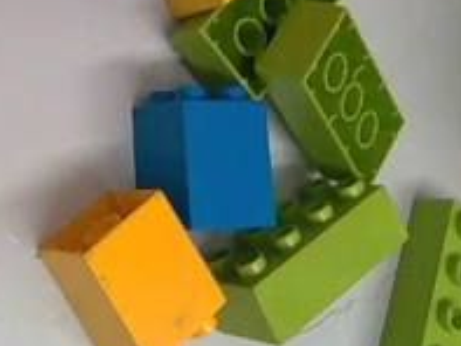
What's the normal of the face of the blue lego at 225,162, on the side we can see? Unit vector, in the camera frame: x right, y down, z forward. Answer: (0.57, -0.02, -0.82)
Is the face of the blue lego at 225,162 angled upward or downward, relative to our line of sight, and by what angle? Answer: 2 degrees upward
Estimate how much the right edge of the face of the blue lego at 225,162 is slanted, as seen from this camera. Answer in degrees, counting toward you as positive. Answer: -35
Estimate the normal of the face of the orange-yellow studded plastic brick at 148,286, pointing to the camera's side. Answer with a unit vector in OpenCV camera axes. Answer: (0.56, -0.01, -0.83)
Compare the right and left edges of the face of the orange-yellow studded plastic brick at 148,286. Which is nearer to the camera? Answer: The left edge
